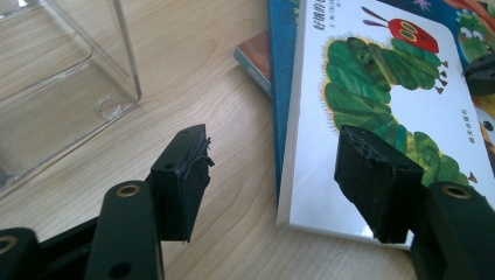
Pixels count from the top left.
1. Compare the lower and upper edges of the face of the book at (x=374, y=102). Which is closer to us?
Lower.
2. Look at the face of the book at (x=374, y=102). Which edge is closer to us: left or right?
Left.
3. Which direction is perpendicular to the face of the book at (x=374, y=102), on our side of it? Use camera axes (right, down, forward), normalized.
(0.22, -0.39, -0.89)
